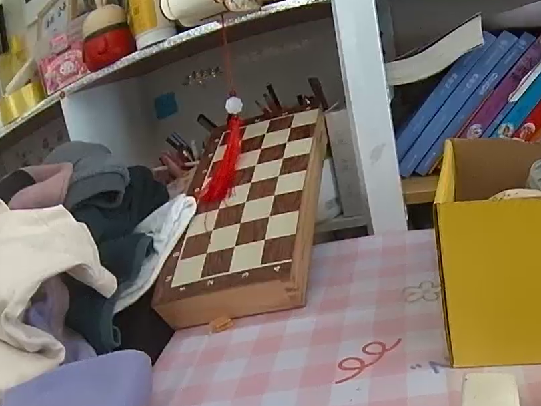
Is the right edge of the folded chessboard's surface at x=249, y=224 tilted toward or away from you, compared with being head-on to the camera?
toward
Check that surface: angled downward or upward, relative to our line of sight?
up
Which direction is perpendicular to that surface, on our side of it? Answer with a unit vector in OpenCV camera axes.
(-0.34, -0.71, -0.61)
